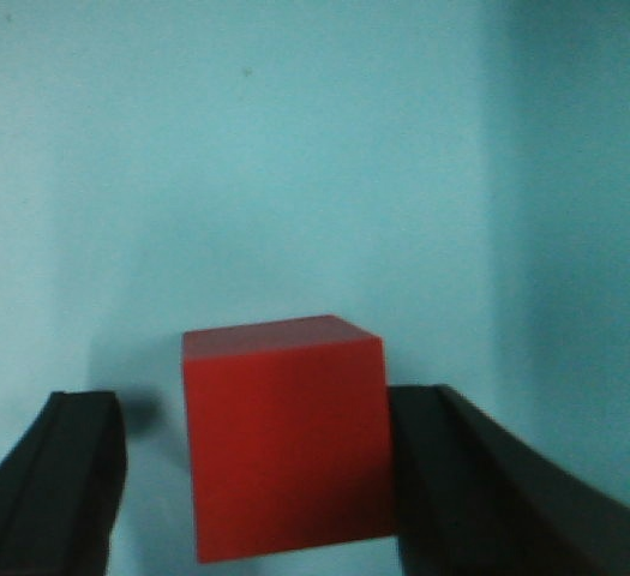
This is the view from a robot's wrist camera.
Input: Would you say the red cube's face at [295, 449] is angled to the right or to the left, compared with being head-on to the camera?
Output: To the right
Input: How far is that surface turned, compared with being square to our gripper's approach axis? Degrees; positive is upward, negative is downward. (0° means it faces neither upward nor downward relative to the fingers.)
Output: 22
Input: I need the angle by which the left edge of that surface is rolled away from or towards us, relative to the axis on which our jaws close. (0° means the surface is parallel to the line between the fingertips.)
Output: 2° towards us
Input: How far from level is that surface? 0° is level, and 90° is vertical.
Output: 3°
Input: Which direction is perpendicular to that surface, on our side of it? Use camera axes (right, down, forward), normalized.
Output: x=0.17, y=0.02, z=-0.99
